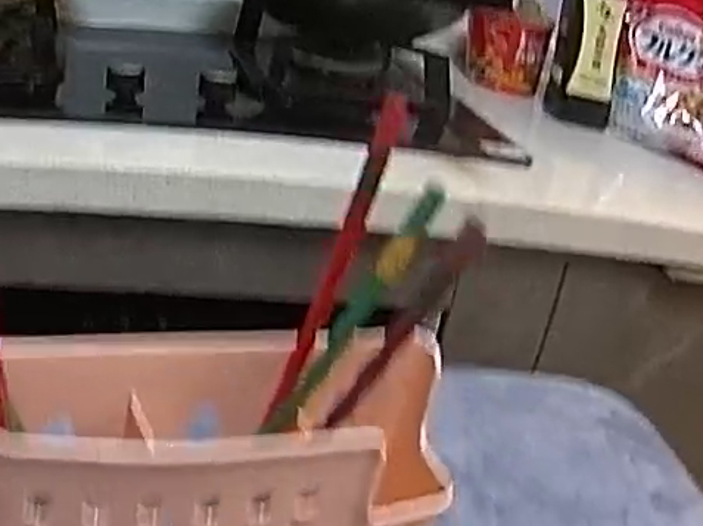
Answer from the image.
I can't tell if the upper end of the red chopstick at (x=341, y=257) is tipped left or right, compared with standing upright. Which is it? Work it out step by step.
Ends: upper (x=401, y=94); lower (x=273, y=417)
Axis, lower to upper (right, down, forward): x=0.39, y=-0.91, z=-0.15
Up: x=0.21, y=-0.89, z=-0.40
Result: right
